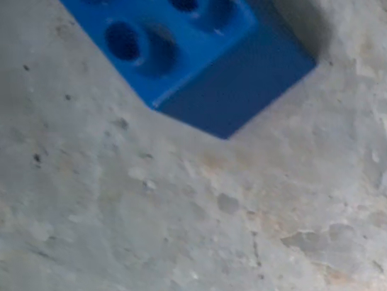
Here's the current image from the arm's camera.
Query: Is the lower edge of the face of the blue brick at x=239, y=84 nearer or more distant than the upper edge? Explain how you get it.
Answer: Normal (right, down, forward): [0.45, 0.72, -0.53]
Result: More distant.
